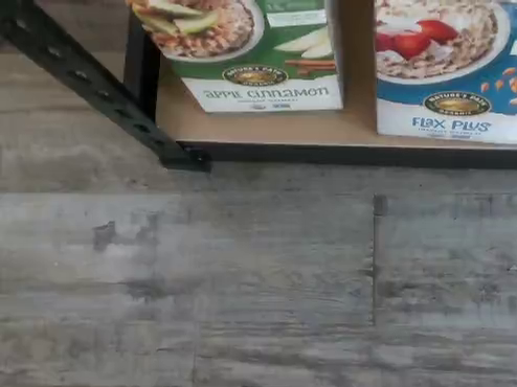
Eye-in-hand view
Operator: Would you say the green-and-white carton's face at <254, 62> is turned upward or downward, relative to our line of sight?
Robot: downward
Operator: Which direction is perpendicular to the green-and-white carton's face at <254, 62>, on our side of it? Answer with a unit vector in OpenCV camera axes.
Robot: (-0.02, 0.97, -0.26)
